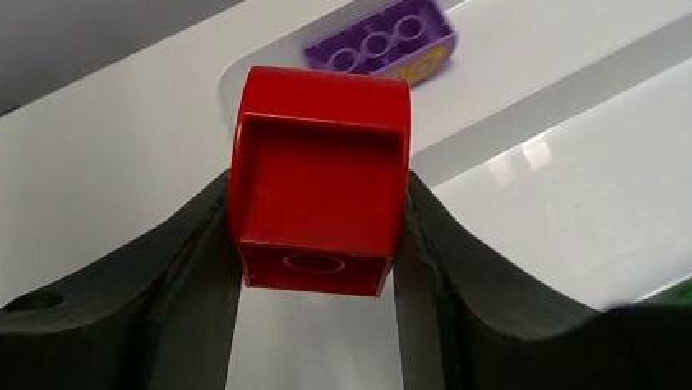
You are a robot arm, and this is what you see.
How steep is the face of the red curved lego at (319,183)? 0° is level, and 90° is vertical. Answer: 33°
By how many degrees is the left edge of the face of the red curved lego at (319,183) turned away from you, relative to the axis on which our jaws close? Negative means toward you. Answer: -3
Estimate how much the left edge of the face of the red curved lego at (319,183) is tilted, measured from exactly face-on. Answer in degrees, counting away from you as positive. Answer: 0
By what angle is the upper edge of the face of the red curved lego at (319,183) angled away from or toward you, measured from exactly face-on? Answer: away from me by 1°
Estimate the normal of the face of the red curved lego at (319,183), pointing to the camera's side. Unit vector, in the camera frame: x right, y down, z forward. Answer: [0.05, 0.00, -1.00]
